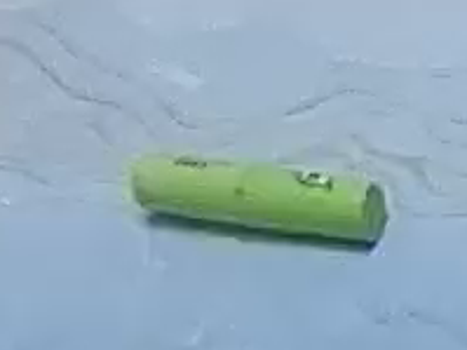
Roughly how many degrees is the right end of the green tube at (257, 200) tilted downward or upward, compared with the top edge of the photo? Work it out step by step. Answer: Ends: right (386, 216); left (129, 181)
Result: down by 8 deg
